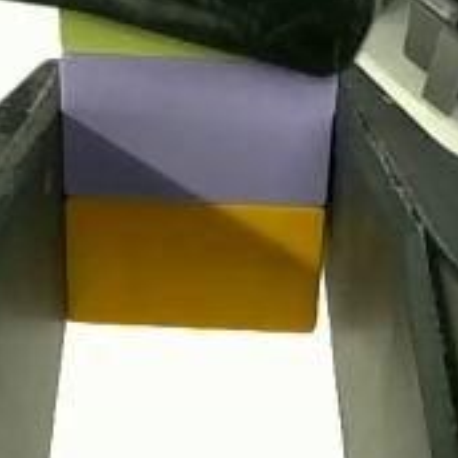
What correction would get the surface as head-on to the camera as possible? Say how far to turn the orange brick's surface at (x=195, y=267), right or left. turn it right by 1°
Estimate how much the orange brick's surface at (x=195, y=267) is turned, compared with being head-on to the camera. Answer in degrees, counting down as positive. 38
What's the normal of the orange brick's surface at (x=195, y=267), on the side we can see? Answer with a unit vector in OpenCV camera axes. [0.01, 0.60, -0.80]
